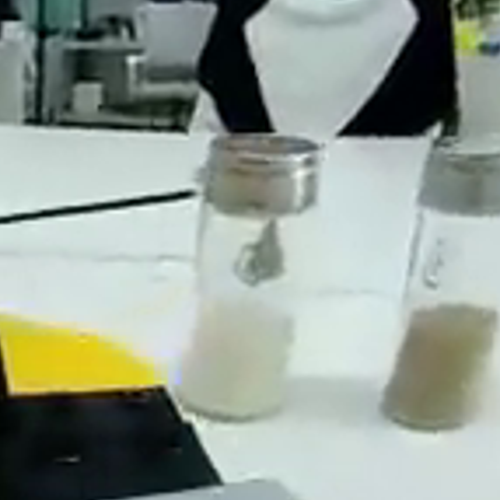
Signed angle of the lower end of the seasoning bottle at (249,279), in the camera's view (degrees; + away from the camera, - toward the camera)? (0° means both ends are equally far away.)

20

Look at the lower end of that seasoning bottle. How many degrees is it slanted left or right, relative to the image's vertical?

left by 8°

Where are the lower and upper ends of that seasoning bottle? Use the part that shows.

(222,418) and (264,138)

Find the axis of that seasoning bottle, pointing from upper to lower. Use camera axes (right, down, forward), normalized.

(-0.09, 0.95, 0.29)

